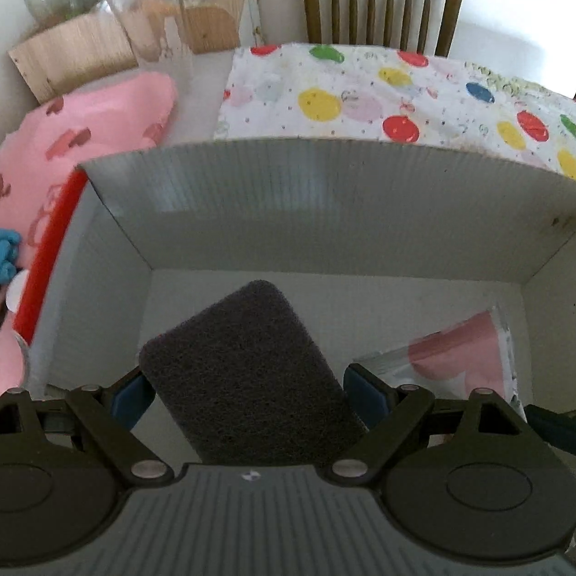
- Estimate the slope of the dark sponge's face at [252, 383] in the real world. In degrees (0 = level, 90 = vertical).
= 11°
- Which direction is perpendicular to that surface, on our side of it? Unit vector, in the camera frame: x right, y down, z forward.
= (0.18, -0.35, -0.92)
